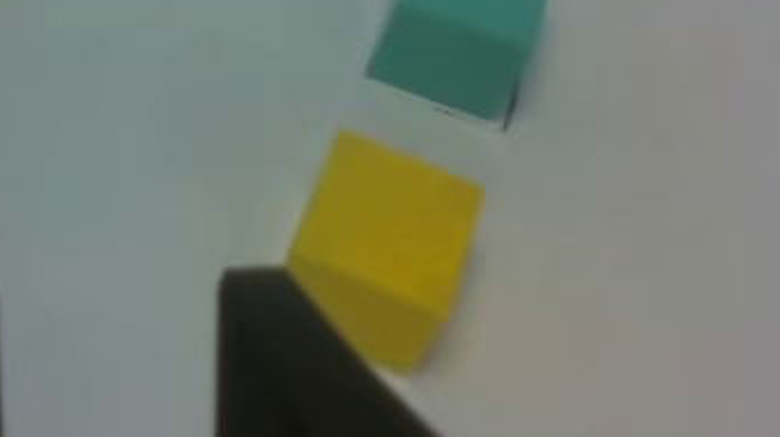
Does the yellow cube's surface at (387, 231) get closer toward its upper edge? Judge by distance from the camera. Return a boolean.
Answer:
false
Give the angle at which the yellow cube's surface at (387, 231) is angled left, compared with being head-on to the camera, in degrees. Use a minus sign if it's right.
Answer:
-16
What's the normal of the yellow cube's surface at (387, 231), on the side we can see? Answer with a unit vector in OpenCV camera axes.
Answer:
x=0.25, y=-0.45, z=-0.86
